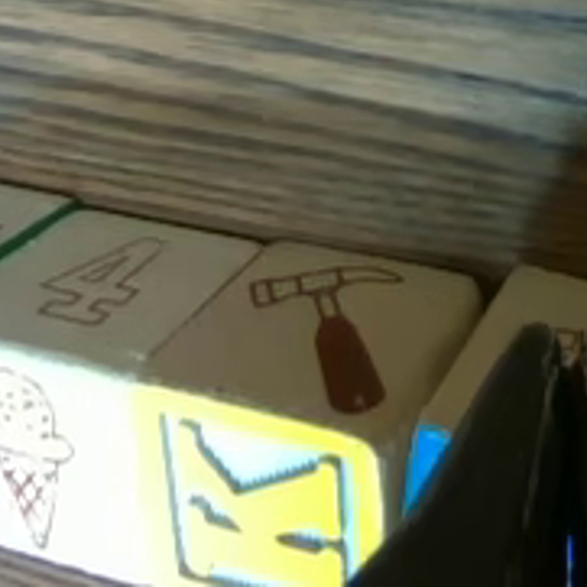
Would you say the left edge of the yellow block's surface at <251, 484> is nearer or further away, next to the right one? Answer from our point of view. further away
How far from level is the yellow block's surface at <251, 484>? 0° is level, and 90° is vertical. 3 degrees
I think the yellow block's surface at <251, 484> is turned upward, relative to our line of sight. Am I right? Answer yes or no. no
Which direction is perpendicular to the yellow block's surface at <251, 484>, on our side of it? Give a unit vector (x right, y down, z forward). (-0.49, 0.47, -0.74)
